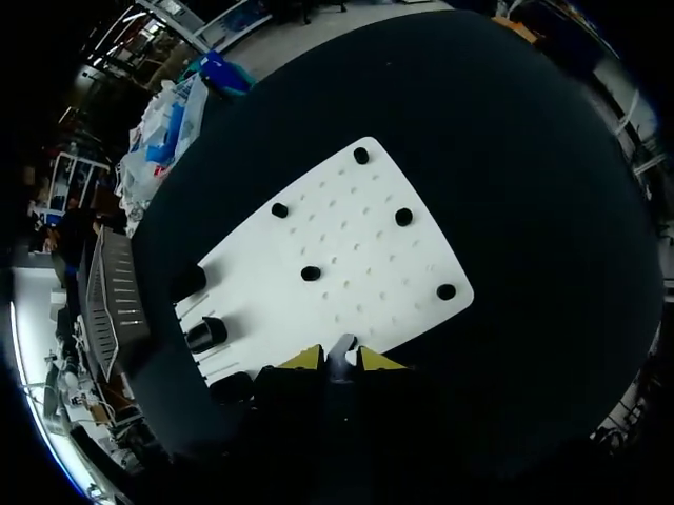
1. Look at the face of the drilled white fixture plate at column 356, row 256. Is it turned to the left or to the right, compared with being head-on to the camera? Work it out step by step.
Normal (right, down, forward): x=-0.28, y=-0.07, z=-0.96
Result: to the left
